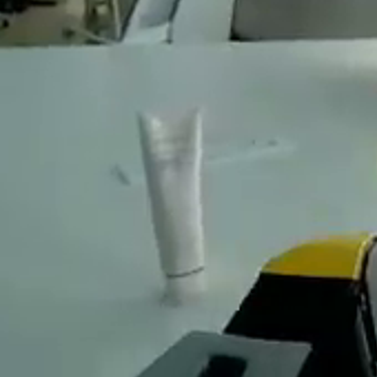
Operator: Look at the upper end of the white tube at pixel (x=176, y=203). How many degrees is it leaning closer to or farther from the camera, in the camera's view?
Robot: Closer by 32 degrees
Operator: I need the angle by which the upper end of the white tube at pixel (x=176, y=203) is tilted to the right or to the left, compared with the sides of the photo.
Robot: Left by 5 degrees
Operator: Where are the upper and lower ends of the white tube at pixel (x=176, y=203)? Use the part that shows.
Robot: (x=172, y=107) and (x=189, y=298)
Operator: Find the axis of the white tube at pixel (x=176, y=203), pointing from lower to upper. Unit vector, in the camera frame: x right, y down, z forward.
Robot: [-0.01, -0.88, -0.48]
